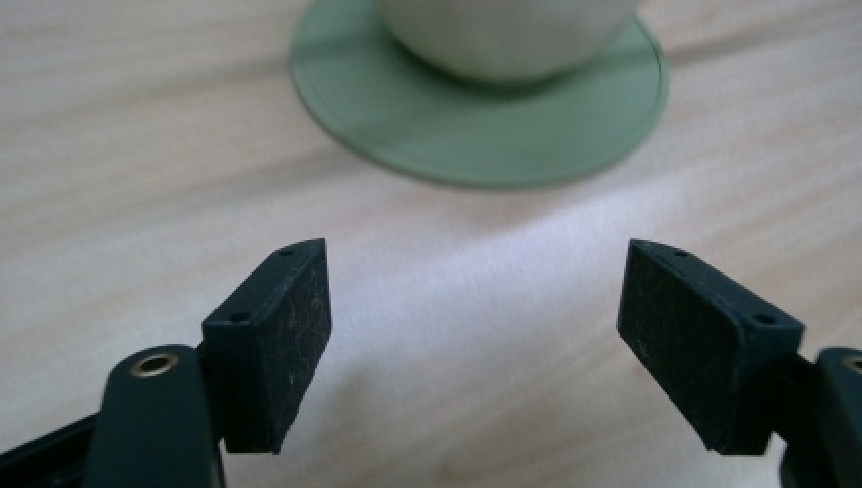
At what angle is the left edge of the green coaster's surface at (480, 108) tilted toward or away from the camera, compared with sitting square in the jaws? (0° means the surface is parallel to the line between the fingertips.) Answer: Toward by 2°
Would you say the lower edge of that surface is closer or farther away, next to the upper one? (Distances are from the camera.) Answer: Closer
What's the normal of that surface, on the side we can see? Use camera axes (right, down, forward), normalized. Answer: x=0.04, y=-0.52, z=-0.85
